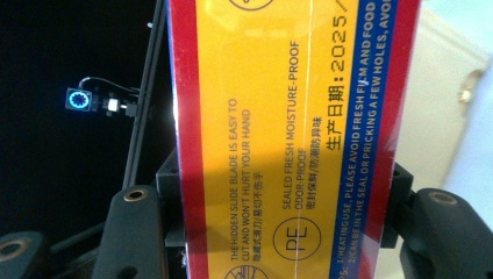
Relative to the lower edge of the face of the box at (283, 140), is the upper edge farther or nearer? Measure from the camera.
nearer
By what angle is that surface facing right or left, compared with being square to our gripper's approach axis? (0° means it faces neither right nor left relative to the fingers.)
1 degree left
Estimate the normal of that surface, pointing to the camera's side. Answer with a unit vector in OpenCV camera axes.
x=-0.01, y=0.31, z=-0.95
